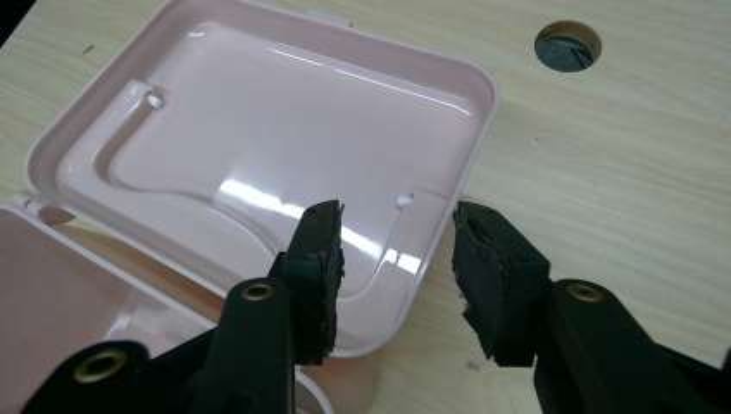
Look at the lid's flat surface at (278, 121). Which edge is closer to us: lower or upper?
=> The lower edge.
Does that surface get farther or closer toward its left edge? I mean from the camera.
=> Farther.
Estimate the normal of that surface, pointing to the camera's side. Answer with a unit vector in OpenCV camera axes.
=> (-0.10, -0.35, -0.93)
